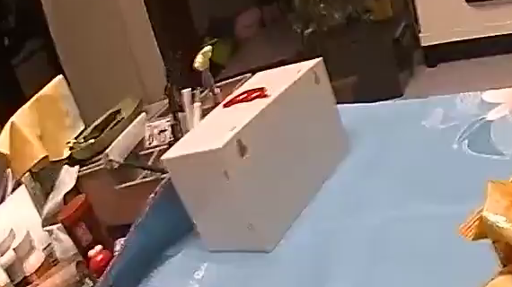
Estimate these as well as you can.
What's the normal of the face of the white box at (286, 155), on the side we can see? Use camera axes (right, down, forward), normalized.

x=0.72, y=-0.07, z=-0.69

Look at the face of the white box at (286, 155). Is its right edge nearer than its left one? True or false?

False.

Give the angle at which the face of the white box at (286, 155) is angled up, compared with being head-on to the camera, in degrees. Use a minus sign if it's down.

5

